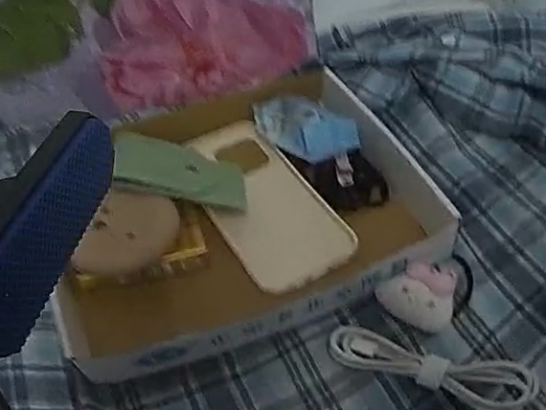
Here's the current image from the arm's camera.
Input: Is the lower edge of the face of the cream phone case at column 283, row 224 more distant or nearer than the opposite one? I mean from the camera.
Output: Nearer
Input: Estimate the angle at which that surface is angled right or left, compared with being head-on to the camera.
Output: Left by 6°
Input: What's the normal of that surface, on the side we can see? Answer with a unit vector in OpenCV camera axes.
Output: (-0.09, -0.64, -0.76)
